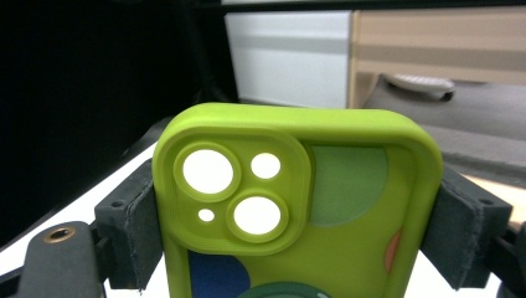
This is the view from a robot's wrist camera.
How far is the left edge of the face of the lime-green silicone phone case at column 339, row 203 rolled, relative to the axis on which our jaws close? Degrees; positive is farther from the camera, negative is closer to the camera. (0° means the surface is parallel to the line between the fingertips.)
-1
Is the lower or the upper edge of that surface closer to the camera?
Upper.
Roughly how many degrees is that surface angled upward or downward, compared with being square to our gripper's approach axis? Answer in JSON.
{"direction": "down", "degrees": 3}
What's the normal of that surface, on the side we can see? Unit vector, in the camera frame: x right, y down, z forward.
x=0.02, y=0.35, z=-0.94
